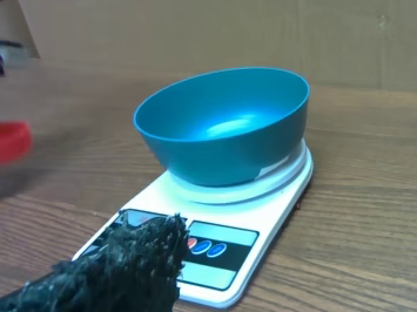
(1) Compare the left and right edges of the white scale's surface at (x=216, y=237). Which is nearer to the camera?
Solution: right
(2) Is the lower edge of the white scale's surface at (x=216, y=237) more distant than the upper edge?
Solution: no
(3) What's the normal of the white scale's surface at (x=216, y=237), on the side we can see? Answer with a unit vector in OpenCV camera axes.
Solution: [-0.26, -0.78, -0.57]
